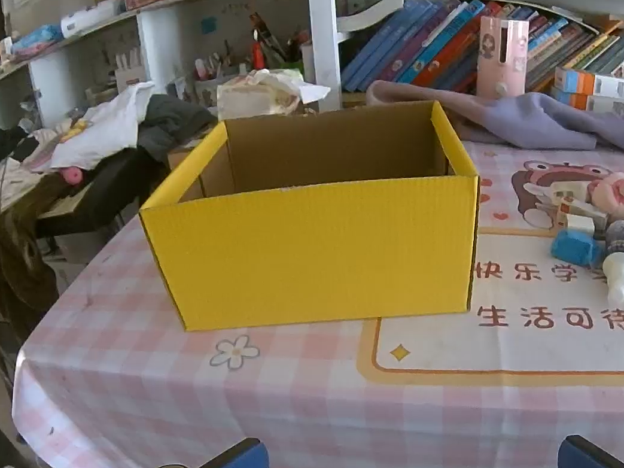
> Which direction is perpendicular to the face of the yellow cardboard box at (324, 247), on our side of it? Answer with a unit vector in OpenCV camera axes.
[-0.15, 0.52, -0.84]
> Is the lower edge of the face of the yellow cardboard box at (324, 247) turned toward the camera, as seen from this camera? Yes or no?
no
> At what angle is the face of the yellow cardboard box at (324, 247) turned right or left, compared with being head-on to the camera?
left by 9°
